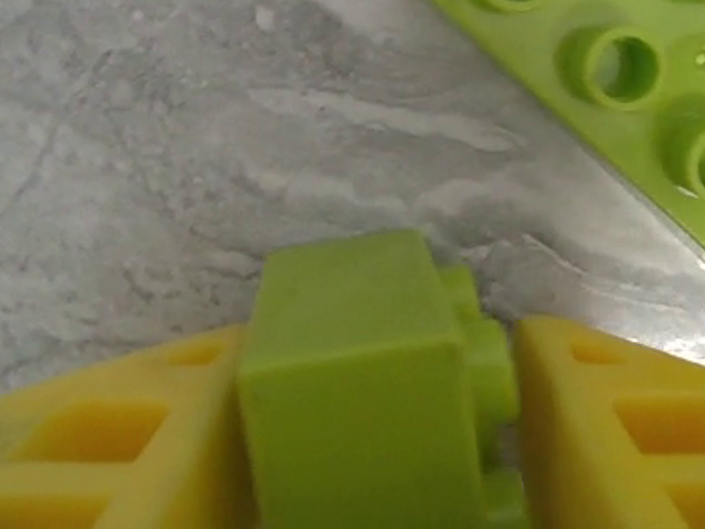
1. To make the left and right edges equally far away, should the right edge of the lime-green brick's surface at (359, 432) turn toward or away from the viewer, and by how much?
Turn it 2° toward the viewer
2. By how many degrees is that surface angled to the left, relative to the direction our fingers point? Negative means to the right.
-4
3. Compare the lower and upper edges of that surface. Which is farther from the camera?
Lower
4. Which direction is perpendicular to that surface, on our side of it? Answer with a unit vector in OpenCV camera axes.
(0.02, 0.35, -0.94)
